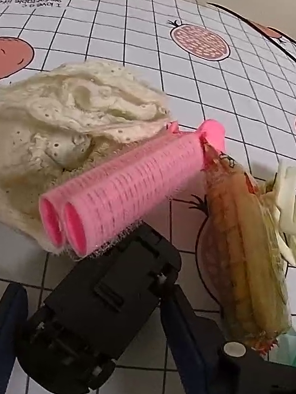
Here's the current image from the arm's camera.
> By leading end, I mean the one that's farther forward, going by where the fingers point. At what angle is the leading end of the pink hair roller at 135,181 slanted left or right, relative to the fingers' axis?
46 deg right
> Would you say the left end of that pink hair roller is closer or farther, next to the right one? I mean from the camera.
Closer
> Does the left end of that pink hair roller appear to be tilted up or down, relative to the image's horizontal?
Down
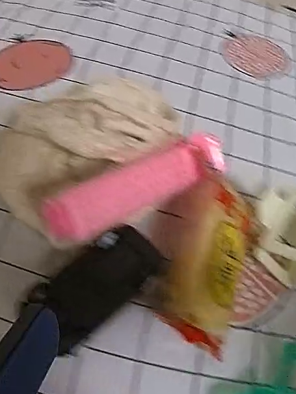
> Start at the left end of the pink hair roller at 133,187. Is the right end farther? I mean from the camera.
Yes
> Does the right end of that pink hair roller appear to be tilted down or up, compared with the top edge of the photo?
Up
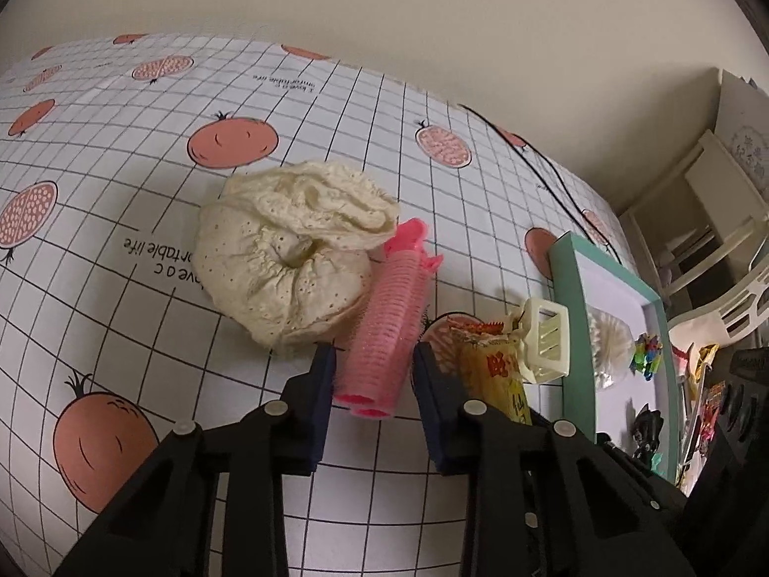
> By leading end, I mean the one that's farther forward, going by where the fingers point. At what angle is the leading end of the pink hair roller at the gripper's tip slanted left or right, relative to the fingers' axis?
18 deg right
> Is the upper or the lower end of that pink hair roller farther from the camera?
The upper end
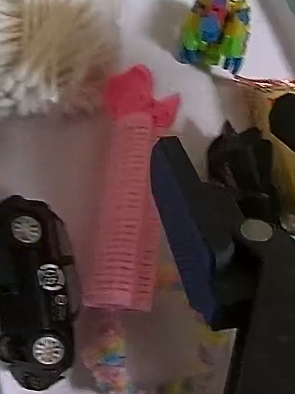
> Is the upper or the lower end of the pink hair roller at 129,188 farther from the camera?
The upper end
